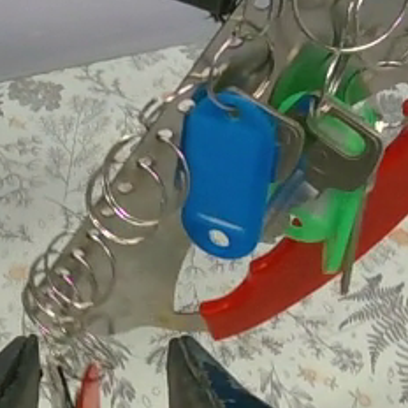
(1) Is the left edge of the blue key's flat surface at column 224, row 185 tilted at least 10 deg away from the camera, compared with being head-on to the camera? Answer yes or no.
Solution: yes
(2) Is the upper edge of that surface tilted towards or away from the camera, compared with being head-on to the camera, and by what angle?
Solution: 34 deg towards the camera
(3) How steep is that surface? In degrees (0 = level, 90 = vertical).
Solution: 83 deg
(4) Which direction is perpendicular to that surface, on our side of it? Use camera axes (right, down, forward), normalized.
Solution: x=-0.33, y=0.55, z=-0.76
